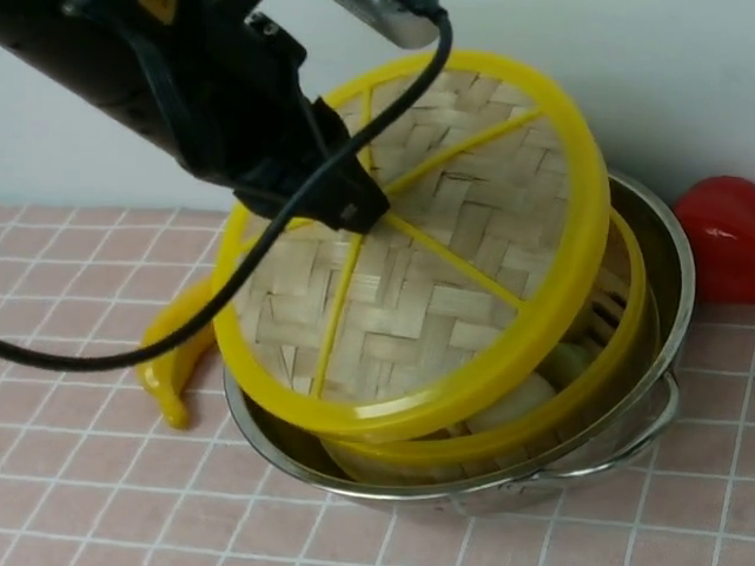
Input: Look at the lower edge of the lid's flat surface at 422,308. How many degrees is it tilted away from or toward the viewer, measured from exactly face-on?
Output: 33° toward the viewer
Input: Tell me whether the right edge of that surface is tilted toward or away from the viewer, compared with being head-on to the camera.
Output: toward the viewer
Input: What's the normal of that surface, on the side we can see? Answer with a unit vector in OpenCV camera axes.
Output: x=-0.46, y=-0.51, z=-0.72
